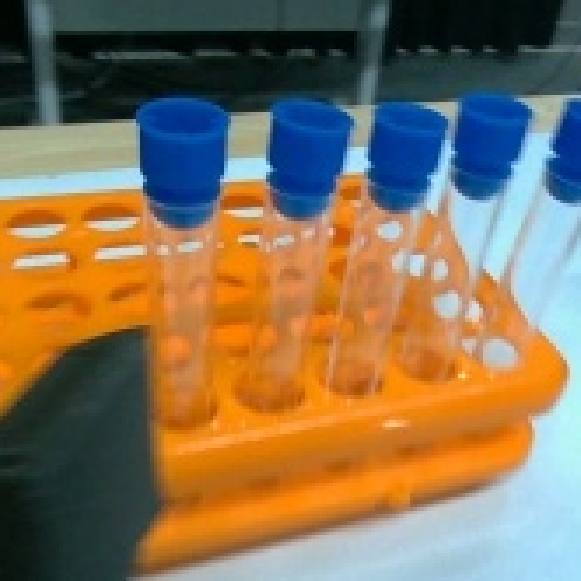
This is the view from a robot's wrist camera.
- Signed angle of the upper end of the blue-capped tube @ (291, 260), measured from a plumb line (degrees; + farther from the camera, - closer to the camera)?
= -6
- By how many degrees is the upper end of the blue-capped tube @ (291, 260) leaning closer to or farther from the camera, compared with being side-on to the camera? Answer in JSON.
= {"direction": "closer", "degrees": 41}
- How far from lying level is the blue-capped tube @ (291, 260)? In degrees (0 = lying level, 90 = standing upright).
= 84°
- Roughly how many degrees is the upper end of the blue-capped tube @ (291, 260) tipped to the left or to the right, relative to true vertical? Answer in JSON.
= {"direction": "right", "degrees": 2}
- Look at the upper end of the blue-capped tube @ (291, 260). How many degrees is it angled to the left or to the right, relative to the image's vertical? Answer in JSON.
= {"direction": "right", "degrees": 9}
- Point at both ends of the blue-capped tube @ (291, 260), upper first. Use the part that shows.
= (317, 102) and (266, 412)
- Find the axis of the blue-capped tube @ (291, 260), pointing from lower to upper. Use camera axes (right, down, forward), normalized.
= (0.13, -0.74, -0.66)
